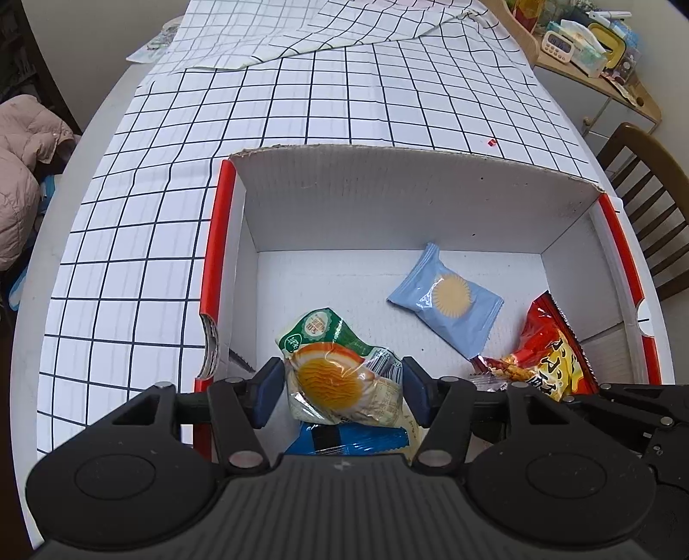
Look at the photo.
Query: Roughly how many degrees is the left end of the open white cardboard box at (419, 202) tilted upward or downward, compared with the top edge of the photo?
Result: 0°
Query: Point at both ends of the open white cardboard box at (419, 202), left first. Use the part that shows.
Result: (233, 212) and (601, 212)
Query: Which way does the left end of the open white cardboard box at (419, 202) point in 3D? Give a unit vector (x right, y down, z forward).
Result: [-1.00, 0.05, -0.02]
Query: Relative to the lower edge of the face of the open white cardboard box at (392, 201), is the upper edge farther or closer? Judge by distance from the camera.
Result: Closer
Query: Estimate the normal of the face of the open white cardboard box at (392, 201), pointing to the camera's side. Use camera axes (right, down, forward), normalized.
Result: [0.06, 0.89, -0.46]
